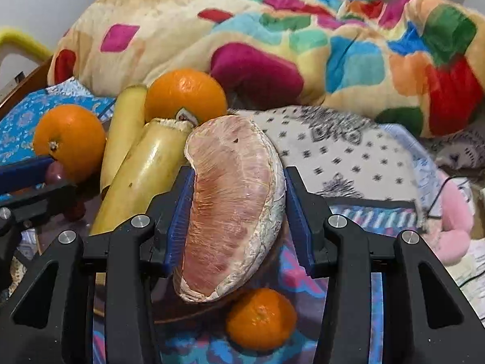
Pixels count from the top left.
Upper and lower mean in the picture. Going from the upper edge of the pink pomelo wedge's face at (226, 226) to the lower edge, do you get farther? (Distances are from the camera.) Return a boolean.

False

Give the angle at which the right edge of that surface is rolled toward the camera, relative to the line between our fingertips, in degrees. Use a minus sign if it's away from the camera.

23

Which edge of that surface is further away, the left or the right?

Left.

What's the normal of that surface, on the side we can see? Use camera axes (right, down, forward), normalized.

[-0.37, -0.39, -0.84]

